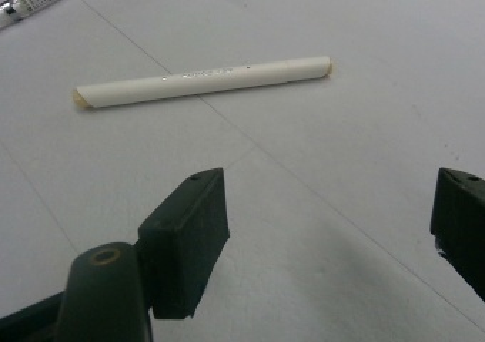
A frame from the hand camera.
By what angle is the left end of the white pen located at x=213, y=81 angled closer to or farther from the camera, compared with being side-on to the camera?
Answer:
Farther by 4 degrees.
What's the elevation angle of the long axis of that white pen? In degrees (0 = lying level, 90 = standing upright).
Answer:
1 degree.
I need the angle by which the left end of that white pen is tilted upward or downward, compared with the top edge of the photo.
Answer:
Down by 8 degrees.
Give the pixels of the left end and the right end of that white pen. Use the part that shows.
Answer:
x=74, y=100 and x=331, y=65
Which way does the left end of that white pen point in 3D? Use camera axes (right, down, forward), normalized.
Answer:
[-0.98, 0.18, 0.02]
